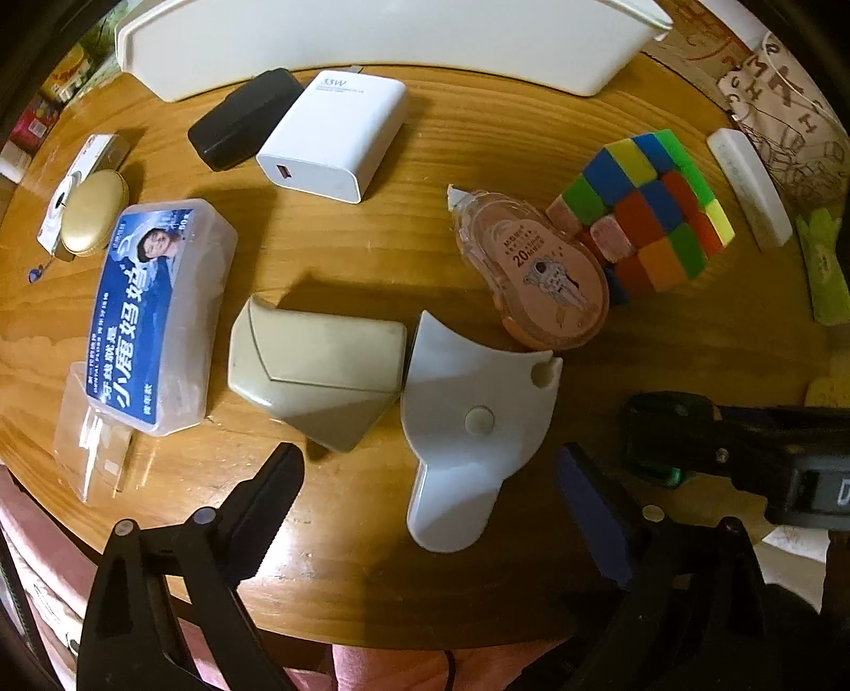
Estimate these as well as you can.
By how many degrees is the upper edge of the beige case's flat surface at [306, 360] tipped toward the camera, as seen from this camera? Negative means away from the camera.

0

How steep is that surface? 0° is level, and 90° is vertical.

4°

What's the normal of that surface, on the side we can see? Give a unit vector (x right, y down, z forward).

[0.14, -0.05, -0.99]

